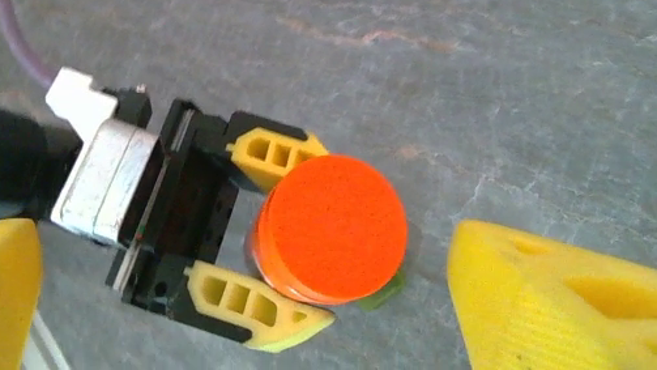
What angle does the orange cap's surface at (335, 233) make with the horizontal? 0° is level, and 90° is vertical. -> 30 degrees.
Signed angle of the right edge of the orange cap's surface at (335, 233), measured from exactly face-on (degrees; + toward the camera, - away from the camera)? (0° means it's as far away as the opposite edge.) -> -17
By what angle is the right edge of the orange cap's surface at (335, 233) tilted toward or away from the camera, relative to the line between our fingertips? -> Away by 8 degrees.
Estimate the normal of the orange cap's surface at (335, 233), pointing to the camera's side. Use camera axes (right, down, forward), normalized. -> x=0.28, y=-0.20, z=-0.94
